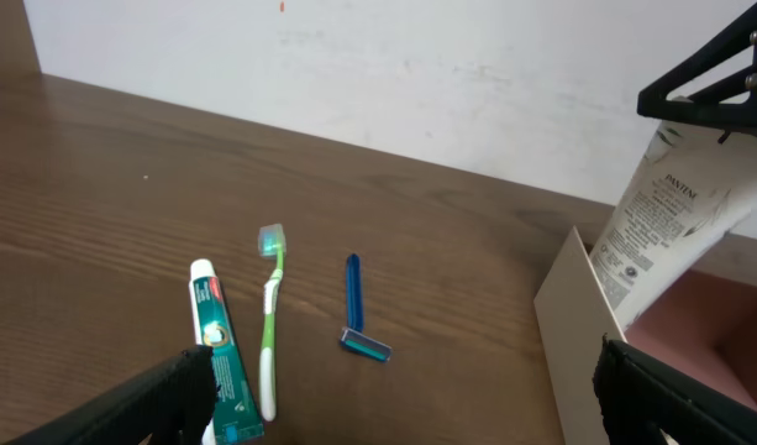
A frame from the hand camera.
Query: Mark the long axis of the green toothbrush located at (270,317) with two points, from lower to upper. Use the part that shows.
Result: (263,421) and (276,224)
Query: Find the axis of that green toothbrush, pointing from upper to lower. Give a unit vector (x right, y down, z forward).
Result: (0.16, 0.57, -0.81)
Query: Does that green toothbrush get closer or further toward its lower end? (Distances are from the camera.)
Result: Closer
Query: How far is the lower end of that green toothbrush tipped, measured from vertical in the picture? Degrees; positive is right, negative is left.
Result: -4
